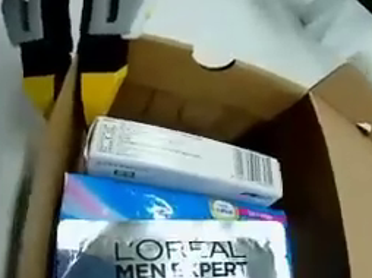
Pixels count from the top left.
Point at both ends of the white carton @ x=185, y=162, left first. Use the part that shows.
x=86, y=142 and x=283, y=189

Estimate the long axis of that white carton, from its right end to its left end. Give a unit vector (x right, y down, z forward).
x=-0.93, y=-0.24, z=-0.27

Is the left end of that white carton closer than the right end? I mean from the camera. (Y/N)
Y

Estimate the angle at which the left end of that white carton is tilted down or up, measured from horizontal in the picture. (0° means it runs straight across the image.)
Up by 13°.

